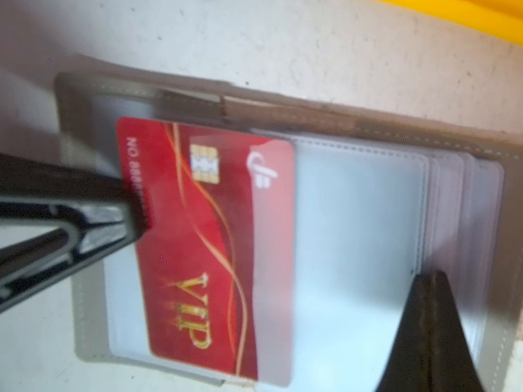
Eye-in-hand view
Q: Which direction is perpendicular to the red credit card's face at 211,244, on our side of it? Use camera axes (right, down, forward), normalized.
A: x=-0.55, y=0.40, z=-0.73
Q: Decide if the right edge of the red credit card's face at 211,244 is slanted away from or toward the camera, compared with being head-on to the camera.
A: Toward the camera.
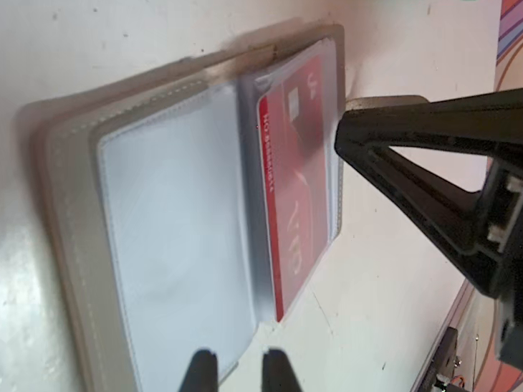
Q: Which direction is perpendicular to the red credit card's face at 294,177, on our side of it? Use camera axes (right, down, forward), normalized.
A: x=0.86, y=0.16, z=-0.48
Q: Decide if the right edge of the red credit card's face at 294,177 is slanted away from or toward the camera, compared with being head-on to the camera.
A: Away from the camera.
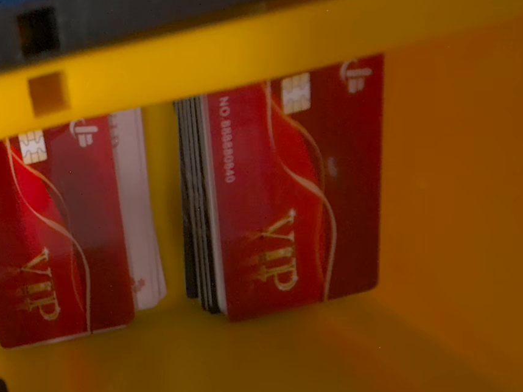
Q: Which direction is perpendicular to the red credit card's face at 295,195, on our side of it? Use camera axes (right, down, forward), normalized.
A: x=0.53, y=0.35, z=-0.77
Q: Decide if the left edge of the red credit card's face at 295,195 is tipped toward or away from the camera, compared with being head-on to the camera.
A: Toward the camera.
